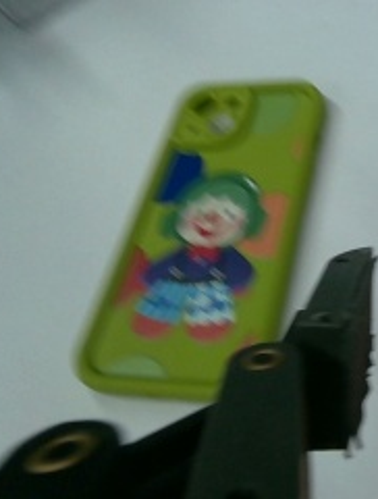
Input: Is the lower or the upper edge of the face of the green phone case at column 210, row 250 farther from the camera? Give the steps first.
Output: Normal (right, down, forward): (-0.53, -0.44, -0.73)
Result: Upper.
